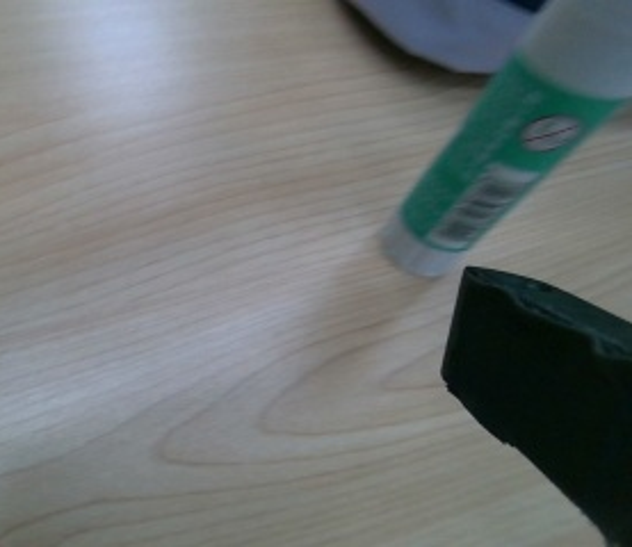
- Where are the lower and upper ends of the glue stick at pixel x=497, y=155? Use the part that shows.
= x=403, y=269 and x=630, y=1
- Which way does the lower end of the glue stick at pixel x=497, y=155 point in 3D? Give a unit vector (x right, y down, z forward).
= (-0.32, 0.58, 0.75)
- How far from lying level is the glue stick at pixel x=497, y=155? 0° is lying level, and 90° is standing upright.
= 86 deg
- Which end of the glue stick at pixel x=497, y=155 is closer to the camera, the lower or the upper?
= the upper end
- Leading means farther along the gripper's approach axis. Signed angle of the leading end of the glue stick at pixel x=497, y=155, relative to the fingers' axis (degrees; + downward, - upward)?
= 53
